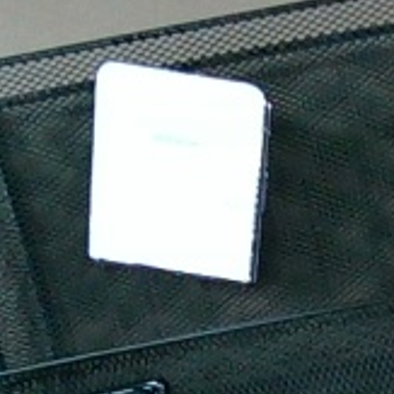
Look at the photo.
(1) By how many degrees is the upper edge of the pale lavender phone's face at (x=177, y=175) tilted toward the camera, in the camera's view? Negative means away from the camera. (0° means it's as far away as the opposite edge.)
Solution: 4
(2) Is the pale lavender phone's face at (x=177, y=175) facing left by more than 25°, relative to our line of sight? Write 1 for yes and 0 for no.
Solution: 0
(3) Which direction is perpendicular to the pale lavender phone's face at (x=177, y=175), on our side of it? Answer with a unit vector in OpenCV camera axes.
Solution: x=-0.24, y=0.08, z=-0.97
